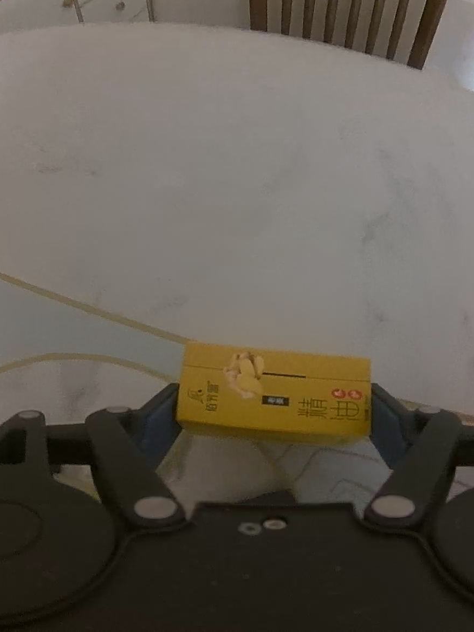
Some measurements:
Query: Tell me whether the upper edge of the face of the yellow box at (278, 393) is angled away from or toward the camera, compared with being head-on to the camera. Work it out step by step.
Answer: Normal (right, down, forward): (-0.02, -0.42, -0.91)
Result: Away from the camera
